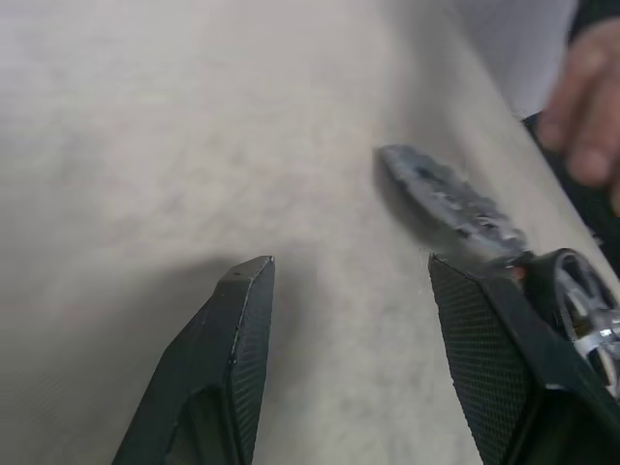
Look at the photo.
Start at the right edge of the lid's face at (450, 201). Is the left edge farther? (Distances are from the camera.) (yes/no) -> no
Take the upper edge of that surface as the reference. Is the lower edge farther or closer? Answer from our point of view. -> closer
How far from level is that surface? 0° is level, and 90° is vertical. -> 11°
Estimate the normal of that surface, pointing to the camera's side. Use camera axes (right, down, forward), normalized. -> (0.50, -0.63, -0.59)
